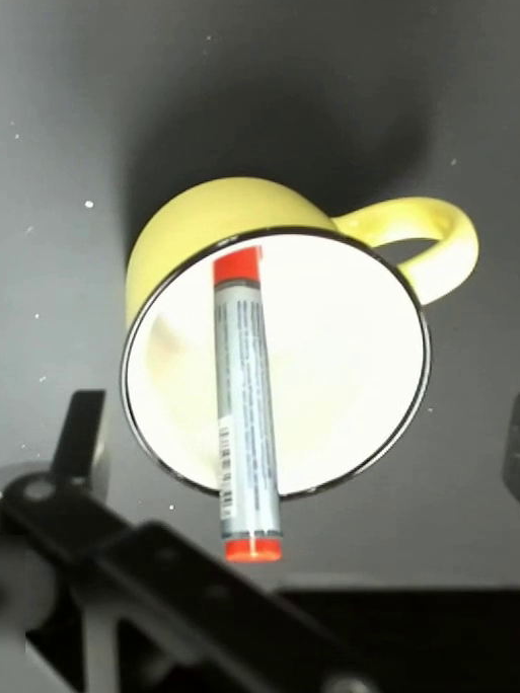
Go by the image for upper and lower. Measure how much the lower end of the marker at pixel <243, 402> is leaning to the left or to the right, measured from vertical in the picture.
2 deg right
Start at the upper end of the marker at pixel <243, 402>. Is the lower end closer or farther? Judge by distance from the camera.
closer
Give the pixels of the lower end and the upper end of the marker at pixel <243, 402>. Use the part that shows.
<250, 562> and <237, 250>
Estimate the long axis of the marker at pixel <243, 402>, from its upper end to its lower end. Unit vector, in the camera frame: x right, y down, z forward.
[0.04, 0.94, -0.34]
